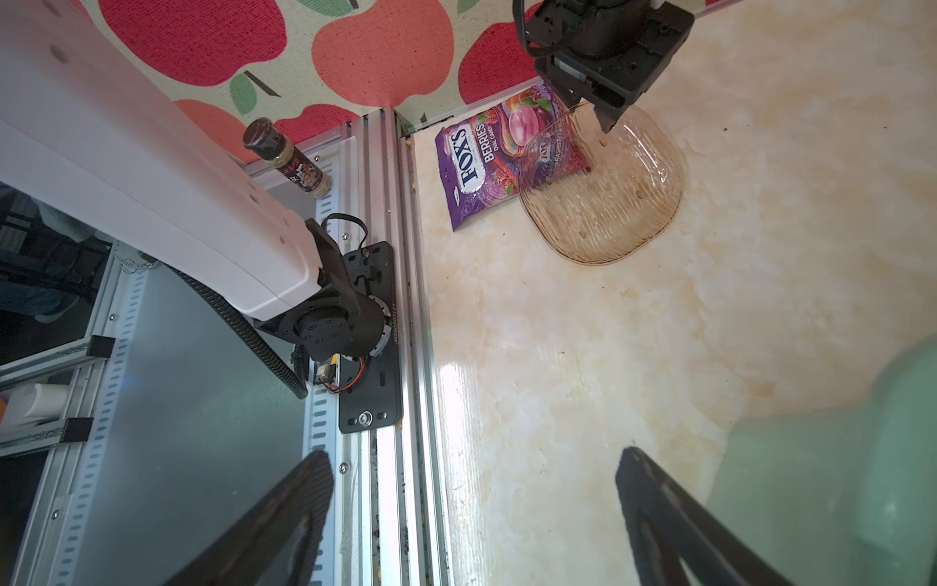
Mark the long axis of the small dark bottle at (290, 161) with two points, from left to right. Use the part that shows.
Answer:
(248, 125) and (326, 192)
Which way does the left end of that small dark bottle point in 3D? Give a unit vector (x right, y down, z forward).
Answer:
x=-0.34, y=-0.32, z=-0.88
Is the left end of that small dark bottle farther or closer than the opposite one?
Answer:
Closer.
